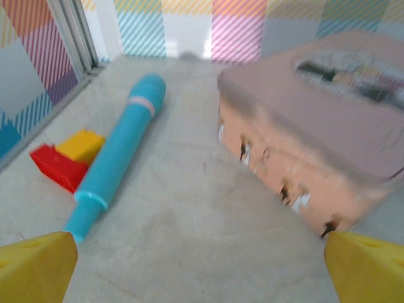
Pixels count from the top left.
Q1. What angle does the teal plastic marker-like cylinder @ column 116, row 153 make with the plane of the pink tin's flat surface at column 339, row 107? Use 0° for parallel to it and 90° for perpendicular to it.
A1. 4 degrees

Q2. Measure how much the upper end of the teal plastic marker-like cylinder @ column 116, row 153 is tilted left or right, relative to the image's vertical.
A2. Right by 27 degrees

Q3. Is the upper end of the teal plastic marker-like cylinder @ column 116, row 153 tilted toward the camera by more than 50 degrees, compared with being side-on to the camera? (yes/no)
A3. No

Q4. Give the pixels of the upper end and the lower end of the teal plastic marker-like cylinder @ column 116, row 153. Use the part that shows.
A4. column 157, row 75 and column 72, row 240

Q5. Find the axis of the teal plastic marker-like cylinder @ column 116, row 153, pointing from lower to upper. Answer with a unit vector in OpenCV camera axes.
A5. [0.17, -0.75, 0.64]

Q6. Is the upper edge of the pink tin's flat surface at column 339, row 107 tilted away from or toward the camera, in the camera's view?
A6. Away from the camera

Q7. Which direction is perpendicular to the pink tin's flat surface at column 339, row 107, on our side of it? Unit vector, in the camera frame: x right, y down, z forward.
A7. [0.00, -0.71, -0.71]

